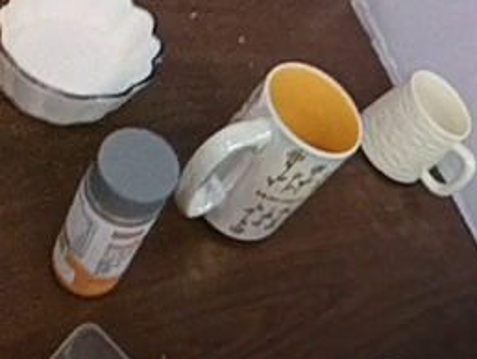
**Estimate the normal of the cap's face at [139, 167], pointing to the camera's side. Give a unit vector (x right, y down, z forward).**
[0.45, -0.56, -0.70]

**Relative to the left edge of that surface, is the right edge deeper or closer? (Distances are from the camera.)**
deeper

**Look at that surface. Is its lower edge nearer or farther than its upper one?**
nearer

